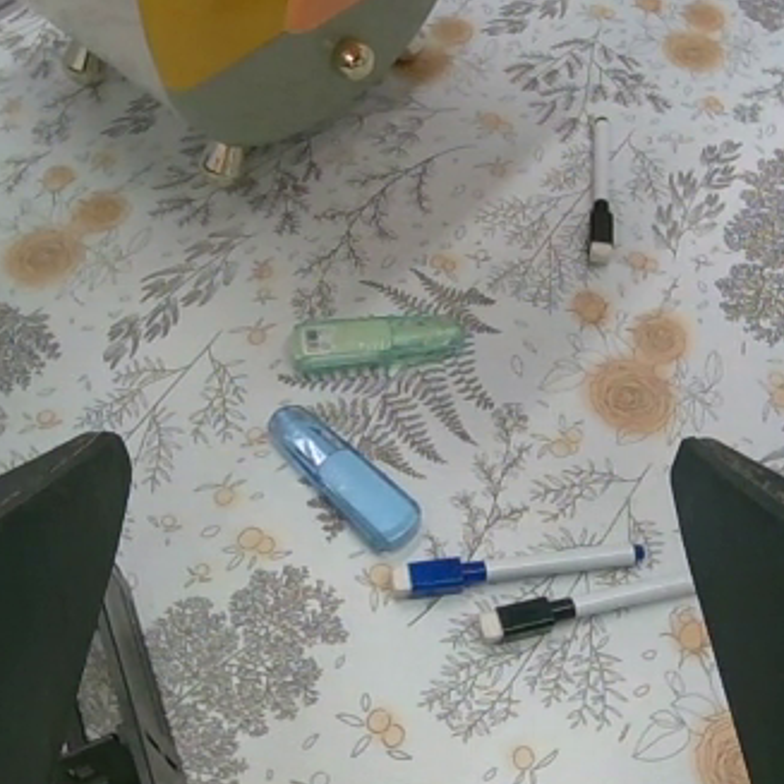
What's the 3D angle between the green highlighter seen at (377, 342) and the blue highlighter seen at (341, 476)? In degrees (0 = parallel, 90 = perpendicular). 58 degrees.
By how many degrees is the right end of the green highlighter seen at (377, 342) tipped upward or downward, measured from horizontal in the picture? 4 degrees up.
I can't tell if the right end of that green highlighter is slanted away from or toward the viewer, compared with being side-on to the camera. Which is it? Away.
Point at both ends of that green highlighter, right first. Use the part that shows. (464, 335) and (290, 348)
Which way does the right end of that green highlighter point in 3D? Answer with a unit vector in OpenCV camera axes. (0.98, -0.08, 0.20)
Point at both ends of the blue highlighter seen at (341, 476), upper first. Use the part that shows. (276, 411) and (407, 542)
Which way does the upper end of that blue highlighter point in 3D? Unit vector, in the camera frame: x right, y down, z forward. (-0.67, -0.61, 0.41)
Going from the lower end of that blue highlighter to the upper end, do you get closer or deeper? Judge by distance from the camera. Deeper.
